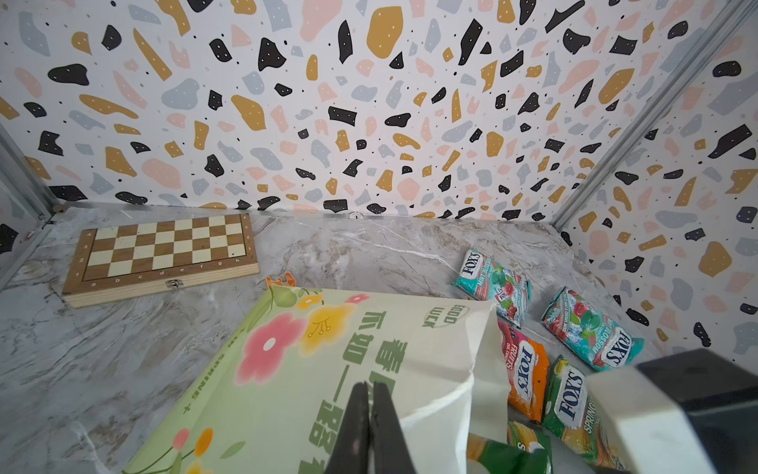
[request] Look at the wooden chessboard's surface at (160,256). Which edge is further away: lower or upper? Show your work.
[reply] Normal (right, down, forward): x=0.22, y=-0.70, z=-0.68
Result: upper
